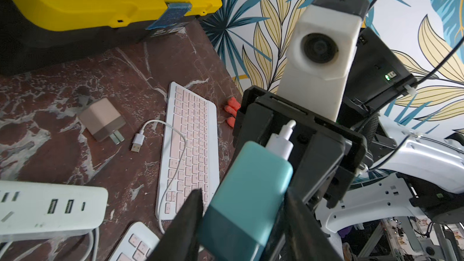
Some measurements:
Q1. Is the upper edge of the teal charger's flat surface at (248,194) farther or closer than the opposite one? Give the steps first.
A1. Normal (right, down, forward): (0.02, -0.44, -0.90)
Result: Farther.

